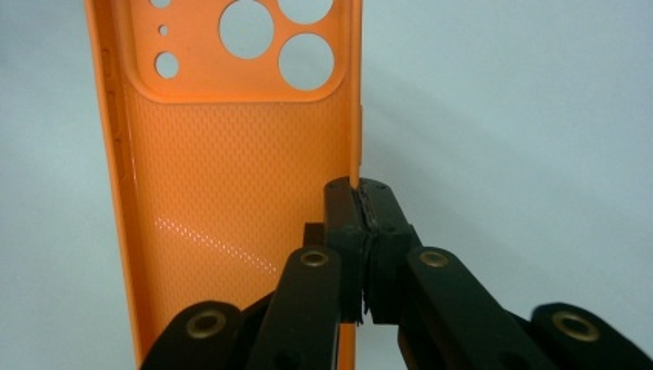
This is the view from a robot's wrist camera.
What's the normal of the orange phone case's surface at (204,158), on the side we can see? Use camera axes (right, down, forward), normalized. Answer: (0.02, 0.20, -0.98)
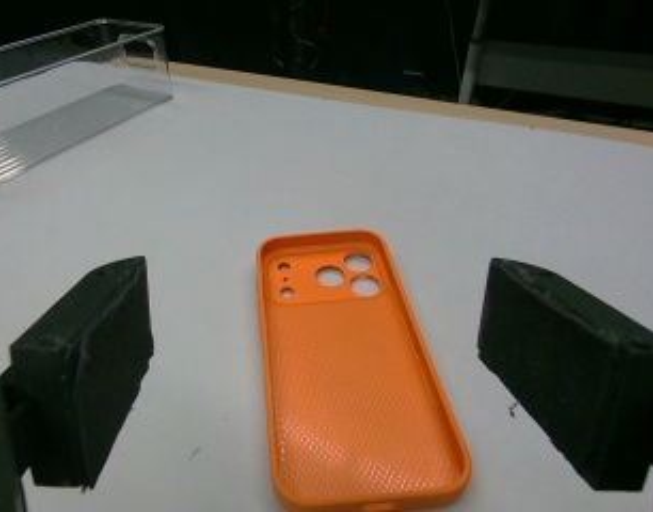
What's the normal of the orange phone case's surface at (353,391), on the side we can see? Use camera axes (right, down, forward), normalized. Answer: (0.00, -0.76, -0.65)
